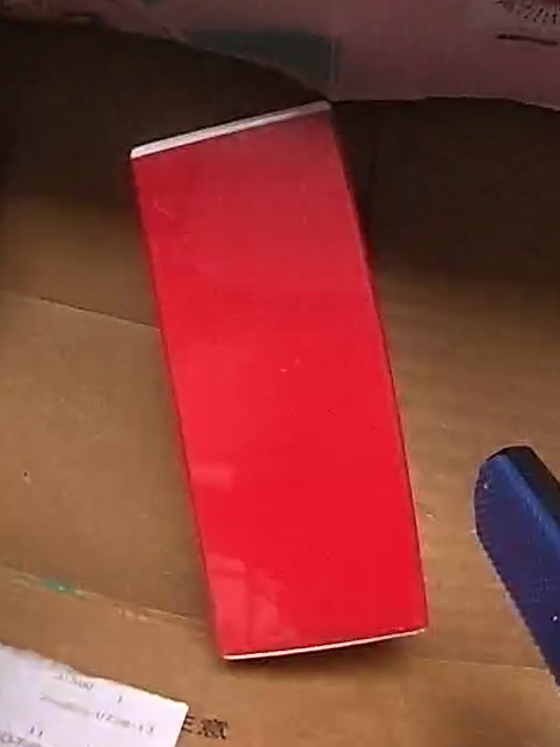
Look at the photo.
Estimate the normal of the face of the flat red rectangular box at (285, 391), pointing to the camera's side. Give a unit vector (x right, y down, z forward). [-0.09, 0.03, -1.00]
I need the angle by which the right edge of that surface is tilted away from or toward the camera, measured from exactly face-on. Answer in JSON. {"direction": "toward", "degrees": 5}
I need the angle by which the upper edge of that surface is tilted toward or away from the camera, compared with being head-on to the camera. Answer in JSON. {"direction": "toward", "degrees": 3}
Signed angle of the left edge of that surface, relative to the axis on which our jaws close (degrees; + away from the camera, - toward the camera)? 14
